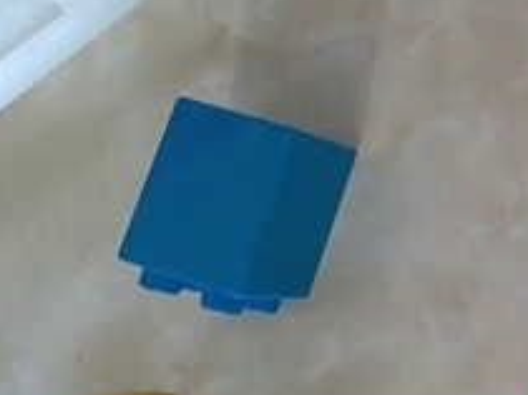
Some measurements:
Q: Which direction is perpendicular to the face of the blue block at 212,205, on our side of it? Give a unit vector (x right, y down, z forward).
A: (-0.46, -0.13, -0.88)
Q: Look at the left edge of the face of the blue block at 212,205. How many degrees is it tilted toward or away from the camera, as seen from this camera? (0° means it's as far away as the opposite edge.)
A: 30 degrees away from the camera.
